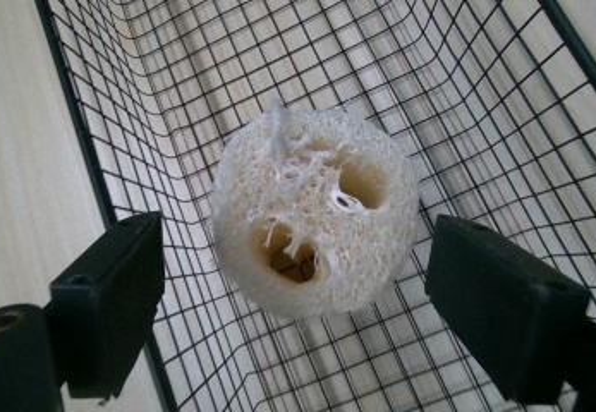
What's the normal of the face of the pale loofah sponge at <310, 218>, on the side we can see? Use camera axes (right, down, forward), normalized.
(0.08, 0.06, -1.00)

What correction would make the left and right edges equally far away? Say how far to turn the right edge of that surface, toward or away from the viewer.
turn it toward the viewer by 6 deg

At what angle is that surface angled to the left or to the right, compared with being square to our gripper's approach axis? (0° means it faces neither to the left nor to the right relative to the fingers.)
left by 2 deg

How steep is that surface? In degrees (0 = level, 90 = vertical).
14 deg

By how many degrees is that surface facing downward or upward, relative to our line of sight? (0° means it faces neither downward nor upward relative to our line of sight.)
down by 5 deg

